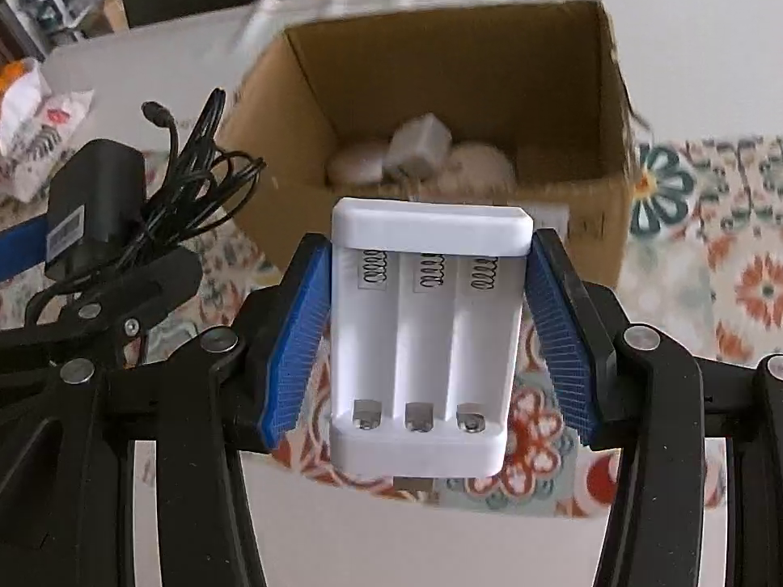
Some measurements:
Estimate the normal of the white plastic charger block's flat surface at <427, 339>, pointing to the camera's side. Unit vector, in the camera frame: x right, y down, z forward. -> [-0.16, 0.27, -0.95]
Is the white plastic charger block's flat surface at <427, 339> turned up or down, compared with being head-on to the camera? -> Down
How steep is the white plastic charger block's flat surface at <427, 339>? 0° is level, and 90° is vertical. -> 40 degrees
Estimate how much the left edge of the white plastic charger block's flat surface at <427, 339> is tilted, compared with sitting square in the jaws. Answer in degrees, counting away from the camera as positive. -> 5
